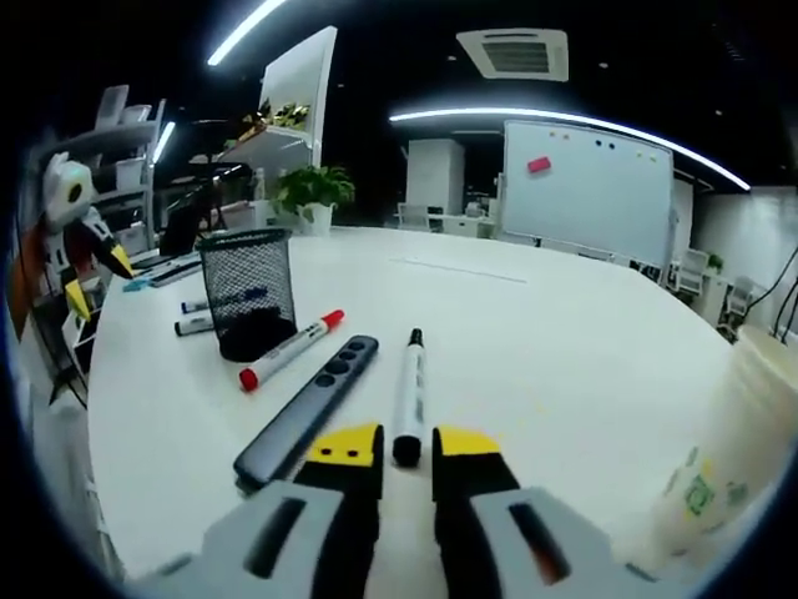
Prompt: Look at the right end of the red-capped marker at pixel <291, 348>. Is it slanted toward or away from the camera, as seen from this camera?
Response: away from the camera

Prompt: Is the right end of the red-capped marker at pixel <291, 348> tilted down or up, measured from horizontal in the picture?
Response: up

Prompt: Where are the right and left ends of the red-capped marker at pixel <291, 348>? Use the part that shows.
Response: <343, 312> and <240, 384>

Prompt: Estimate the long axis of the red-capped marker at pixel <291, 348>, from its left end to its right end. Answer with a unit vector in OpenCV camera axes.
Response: x=0.36, y=-0.31, z=0.88

